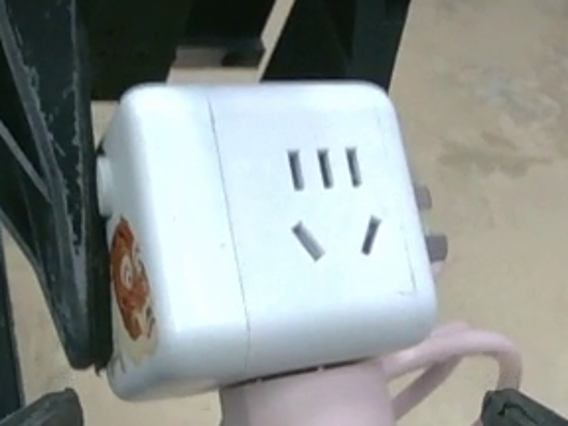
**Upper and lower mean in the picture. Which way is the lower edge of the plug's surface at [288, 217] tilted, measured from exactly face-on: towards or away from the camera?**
towards the camera

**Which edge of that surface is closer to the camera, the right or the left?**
the left edge

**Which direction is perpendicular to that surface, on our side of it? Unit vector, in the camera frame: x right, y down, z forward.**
x=0.37, y=-0.33, z=-0.87

